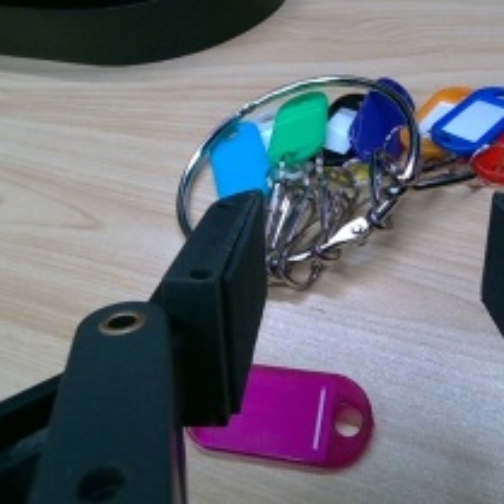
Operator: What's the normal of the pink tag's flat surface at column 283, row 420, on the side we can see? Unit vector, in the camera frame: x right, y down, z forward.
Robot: (-0.28, -0.43, -0.86)
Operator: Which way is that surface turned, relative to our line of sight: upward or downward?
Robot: Up.
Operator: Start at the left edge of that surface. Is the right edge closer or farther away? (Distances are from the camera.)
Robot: Closer.
